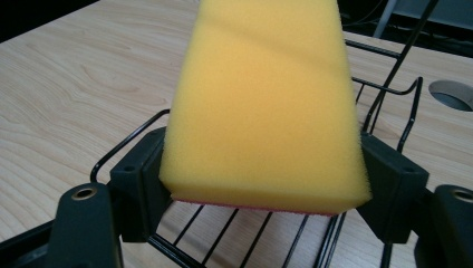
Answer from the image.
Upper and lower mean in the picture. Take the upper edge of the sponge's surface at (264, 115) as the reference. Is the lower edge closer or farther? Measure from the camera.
closer
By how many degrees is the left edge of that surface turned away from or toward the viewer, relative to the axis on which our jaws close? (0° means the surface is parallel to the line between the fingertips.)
0 degrees
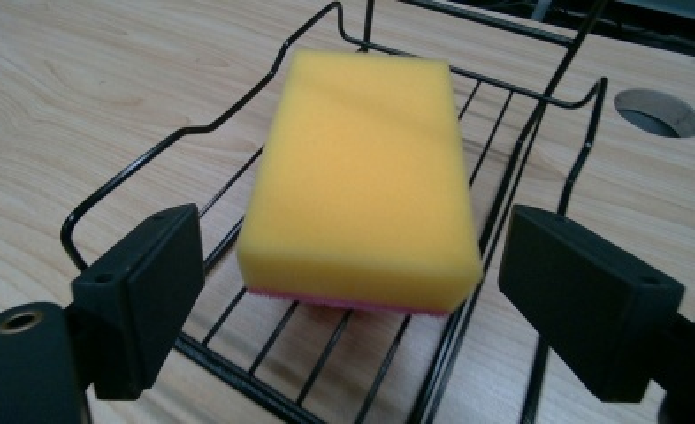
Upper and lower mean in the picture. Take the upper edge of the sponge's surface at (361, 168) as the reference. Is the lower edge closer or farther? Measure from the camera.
closer
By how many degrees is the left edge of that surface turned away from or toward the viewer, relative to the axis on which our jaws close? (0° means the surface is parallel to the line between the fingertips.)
1 degree away from the viewer
